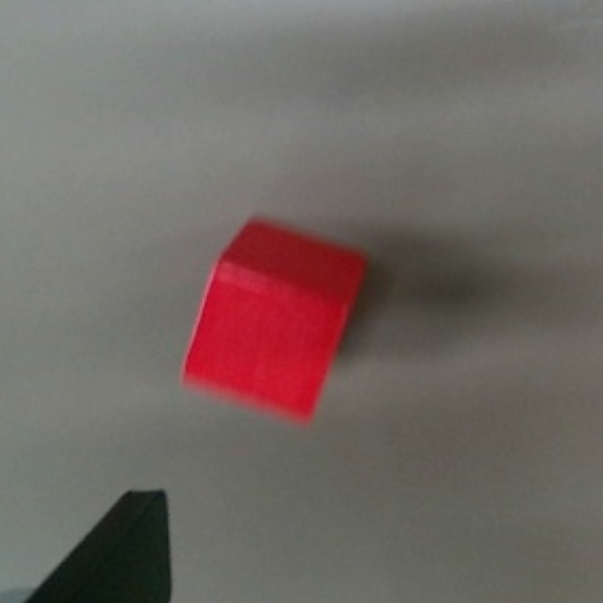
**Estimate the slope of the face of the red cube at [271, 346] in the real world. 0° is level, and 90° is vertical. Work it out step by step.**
Normal (right, down, forward): [-0.18, 0.38, -0.91]
Up: [-0.19, 0.43, -0.88]
Result: 3°

